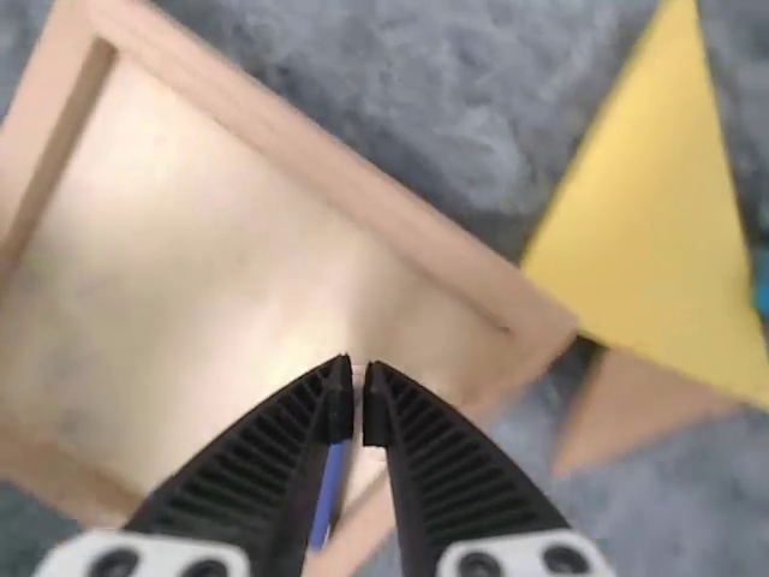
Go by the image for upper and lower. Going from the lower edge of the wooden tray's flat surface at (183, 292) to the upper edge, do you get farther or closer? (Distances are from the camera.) Closer.
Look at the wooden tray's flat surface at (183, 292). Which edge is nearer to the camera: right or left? Right.
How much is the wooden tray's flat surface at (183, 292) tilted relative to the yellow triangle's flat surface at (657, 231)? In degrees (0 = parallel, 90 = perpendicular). 0 degrees.
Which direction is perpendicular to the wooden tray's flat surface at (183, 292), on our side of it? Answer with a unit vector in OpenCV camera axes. (-0.09, 0.31, -0.95)
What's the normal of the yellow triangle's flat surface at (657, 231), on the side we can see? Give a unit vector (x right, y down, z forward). (-0.09, 0.31, -0.95)
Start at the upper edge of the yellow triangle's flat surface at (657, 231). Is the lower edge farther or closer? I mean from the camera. Farther.
